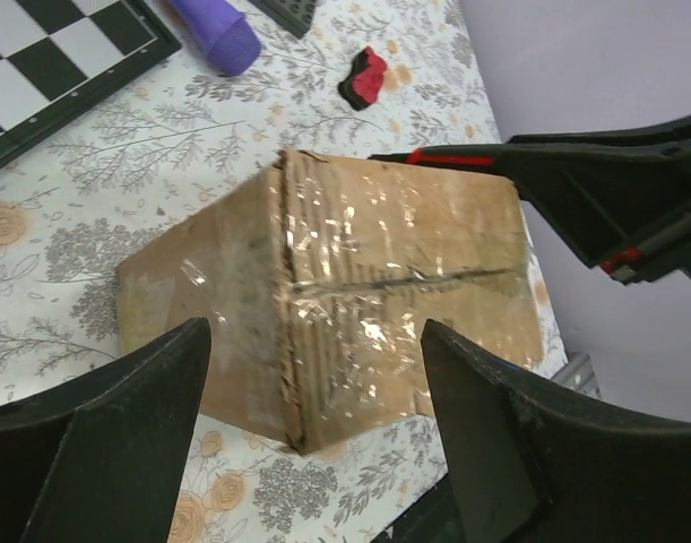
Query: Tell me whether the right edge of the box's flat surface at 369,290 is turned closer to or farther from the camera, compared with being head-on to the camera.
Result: farther
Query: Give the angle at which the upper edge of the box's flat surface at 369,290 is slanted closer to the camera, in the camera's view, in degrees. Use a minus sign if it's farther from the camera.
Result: -12
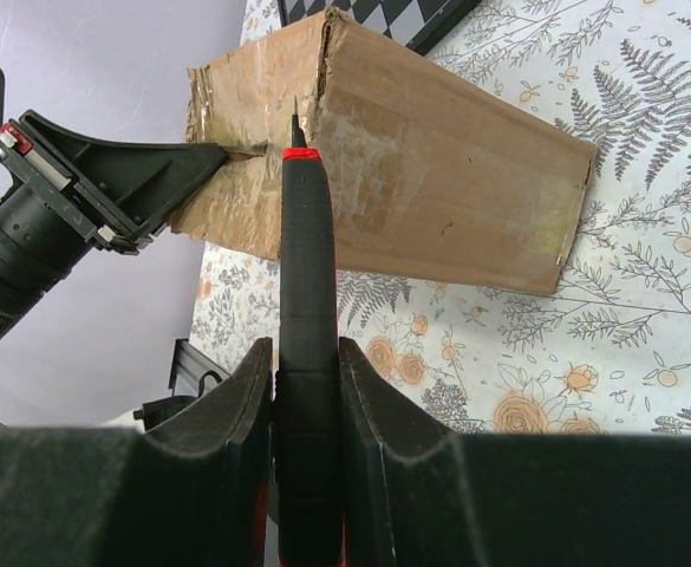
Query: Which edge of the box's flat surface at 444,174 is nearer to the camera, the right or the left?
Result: left
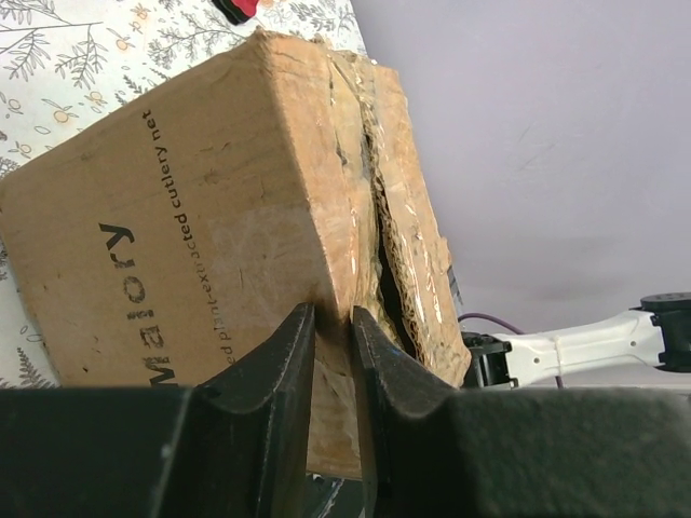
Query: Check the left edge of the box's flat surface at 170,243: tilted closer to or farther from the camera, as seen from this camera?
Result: farther
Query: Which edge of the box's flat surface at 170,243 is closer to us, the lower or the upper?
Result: upper
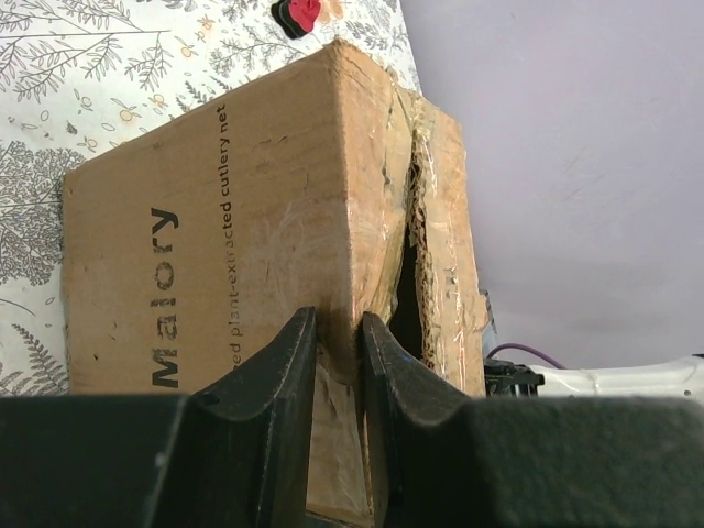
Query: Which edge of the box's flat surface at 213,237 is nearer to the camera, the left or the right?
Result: right
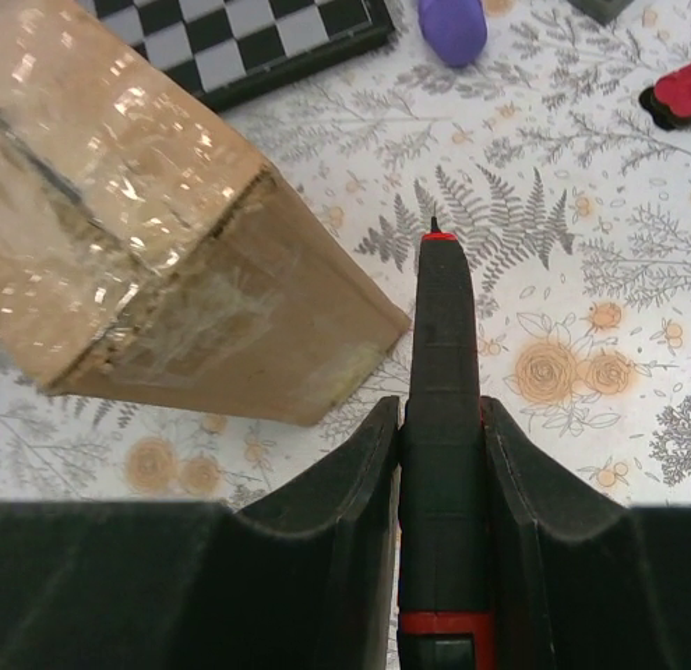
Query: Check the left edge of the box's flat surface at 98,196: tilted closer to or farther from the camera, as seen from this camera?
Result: farther
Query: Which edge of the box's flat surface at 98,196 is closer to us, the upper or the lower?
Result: lower
